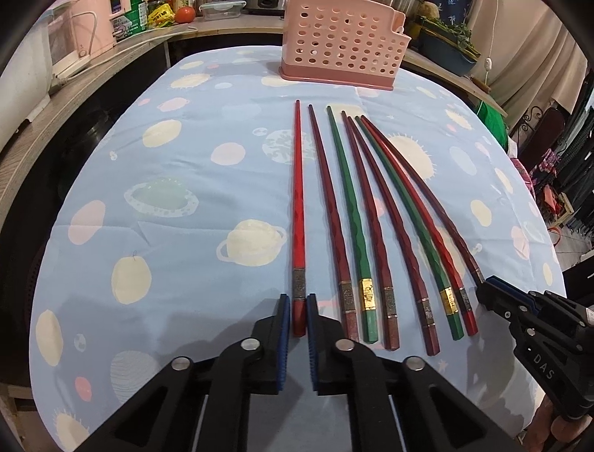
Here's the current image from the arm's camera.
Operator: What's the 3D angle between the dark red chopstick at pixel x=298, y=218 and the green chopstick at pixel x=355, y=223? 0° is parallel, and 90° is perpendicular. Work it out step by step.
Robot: Ends: upper x=297, y=100; lower x=299, y=336
Axis, lower to upper (right, down, forward): [-0.01, -0.86, 0.51]
Other ends: upper x=327, y=106; lower x=372, y=343
Other axis, lower to upper: [-0.04, -0.86, 0.51]
Result: 2°
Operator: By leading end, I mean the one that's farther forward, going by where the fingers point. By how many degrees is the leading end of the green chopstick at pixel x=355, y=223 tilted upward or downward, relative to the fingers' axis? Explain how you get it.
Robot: Ends: upper x=327, y=106; lower x=372, y=343
Axis, lower to upper (right, down, forward): [-0.04, -0.86, 0.51]
Fingers: [-0.01, -0.20, 0.98]
Result: upward by 48°
